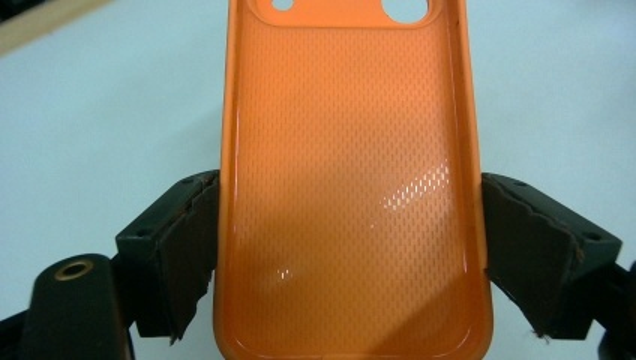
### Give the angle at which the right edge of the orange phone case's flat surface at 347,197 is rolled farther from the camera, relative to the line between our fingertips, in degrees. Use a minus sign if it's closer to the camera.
1

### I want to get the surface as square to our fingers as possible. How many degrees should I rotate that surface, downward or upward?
Turn it 28 degrees downward

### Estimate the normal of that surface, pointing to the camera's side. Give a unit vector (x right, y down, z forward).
(0.02, -0.18, -0.98)

